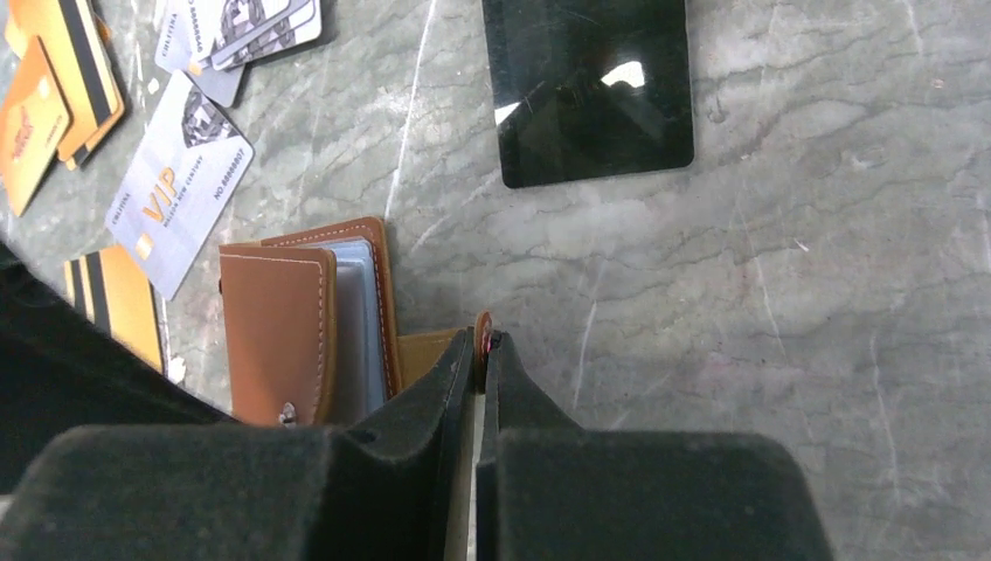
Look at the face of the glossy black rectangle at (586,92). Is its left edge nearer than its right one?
Nope.
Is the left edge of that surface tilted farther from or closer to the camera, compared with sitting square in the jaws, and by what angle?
25 deg farther from the camera.
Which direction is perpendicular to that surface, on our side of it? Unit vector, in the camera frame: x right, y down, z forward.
x=-0.45, y=0.17, z=-0.88
